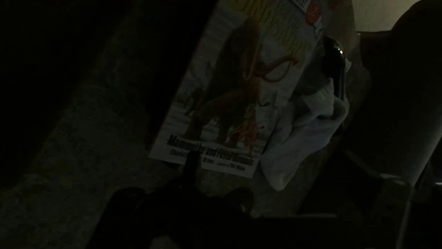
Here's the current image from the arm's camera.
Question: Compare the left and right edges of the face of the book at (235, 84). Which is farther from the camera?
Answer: Right.

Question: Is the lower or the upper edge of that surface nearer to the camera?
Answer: Upper.

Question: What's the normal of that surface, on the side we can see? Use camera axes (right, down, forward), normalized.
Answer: x=0.61, y=0.35, z=-0.71

